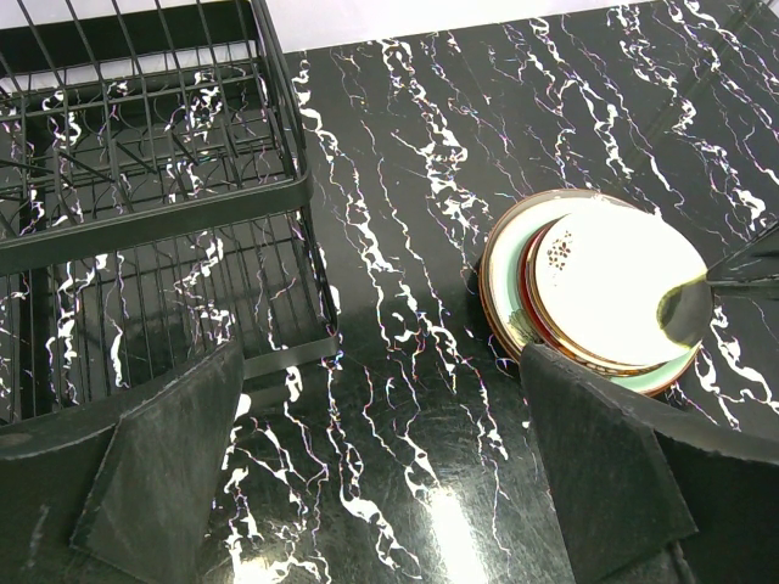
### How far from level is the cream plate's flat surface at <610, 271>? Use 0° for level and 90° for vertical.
11°

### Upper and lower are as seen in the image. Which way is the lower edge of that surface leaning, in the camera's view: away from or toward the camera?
toward

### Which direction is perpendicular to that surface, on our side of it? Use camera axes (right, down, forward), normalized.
[-0.05, -0.29, -0.96]

